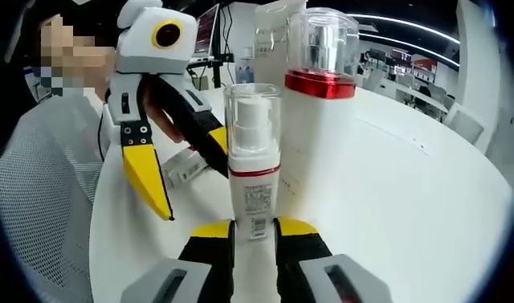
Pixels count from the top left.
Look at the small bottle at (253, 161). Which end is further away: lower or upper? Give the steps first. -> Ends: upper (252, 84); lower (255, 239)
Axis, lower to upper (right, down, forward): x=-0.01, y=-0.91, z=-0.42
Result: Lower
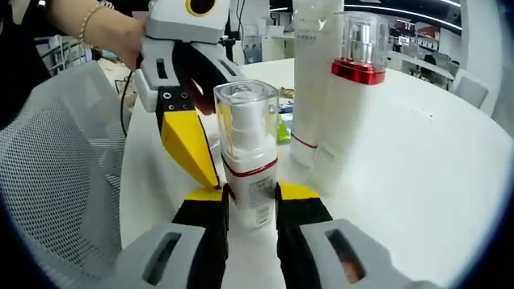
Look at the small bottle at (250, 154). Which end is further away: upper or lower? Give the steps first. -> Ends: upper (243, 80); lower (258, 227)
Axis, lower to upper (right, down, forward): x=-0.07, y=-0.87, z=-0.49
Result: Lower
